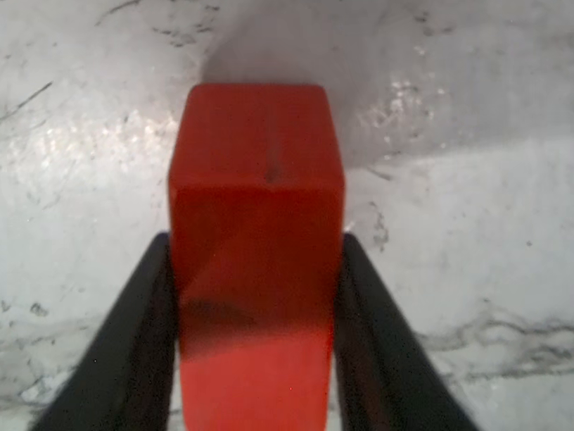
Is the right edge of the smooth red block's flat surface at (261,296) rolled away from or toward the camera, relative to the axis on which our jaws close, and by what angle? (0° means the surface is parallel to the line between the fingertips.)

1 deg toward the camera

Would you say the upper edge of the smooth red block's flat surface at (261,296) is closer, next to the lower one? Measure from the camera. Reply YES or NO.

YES

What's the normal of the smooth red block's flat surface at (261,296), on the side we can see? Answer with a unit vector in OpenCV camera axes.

(0.04, 0.66, -0.75)

